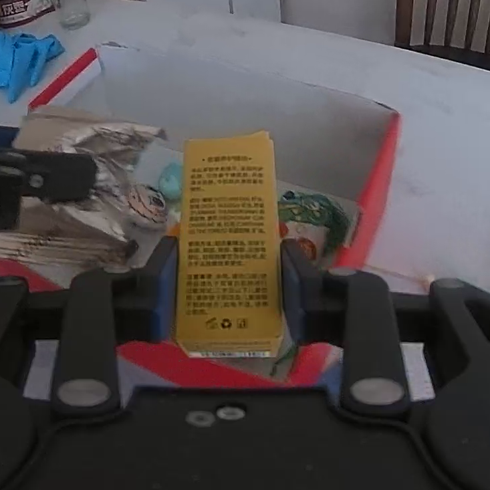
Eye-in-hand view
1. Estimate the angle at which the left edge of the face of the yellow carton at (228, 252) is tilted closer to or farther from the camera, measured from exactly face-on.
5 degrees farther from the camera.
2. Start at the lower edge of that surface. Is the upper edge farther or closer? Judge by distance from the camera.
Farther.
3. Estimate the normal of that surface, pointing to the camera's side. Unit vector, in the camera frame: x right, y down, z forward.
x=-0.06, y=-0.40, z=-0.92
